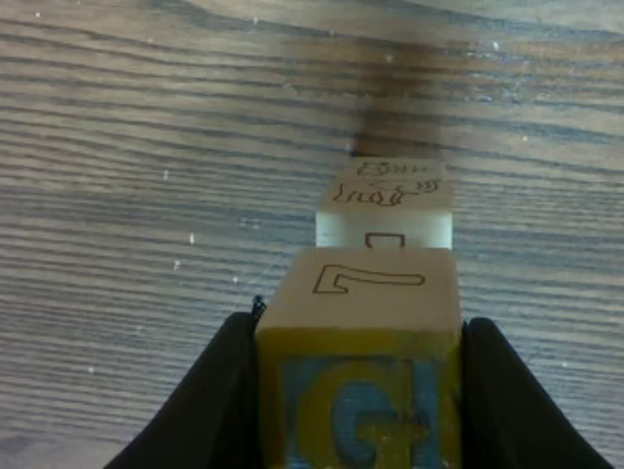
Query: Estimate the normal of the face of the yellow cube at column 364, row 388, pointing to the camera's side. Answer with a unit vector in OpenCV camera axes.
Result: x=-0.17, y=0.13, z=-0.98
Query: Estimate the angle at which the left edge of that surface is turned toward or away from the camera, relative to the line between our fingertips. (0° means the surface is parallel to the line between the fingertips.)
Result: 3° away from the camera
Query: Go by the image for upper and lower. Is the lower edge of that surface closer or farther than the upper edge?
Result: Farther
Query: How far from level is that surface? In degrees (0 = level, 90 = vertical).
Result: 10°
